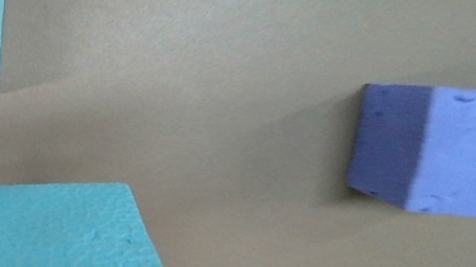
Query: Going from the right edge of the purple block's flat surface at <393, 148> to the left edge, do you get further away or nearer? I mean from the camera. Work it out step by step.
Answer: Normal (right, down, forward): (-0.94, -0.11, -0.32)
Result: further away
